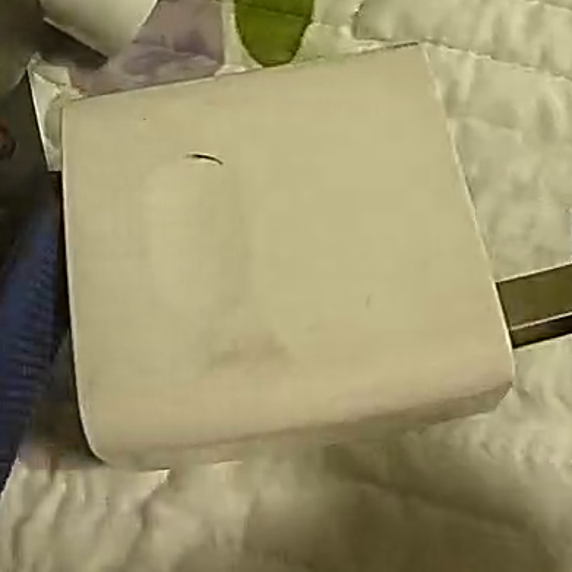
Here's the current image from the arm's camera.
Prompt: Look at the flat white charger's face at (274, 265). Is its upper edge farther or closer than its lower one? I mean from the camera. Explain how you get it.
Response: Normal (right, down, forward): [-0.06, -0.26, -0.96]
Result: Farther

